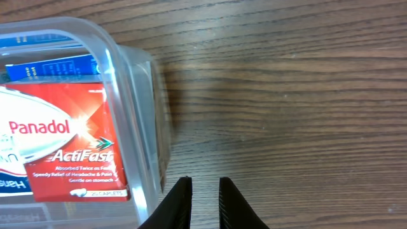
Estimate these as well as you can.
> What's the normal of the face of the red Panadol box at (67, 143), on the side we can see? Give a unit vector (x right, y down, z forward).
x=-0.04, y=0.29, z=-0.96
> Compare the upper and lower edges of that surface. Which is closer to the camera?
Upper.
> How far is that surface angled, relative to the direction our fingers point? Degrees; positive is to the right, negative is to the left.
-2
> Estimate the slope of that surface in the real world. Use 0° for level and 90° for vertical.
1°.
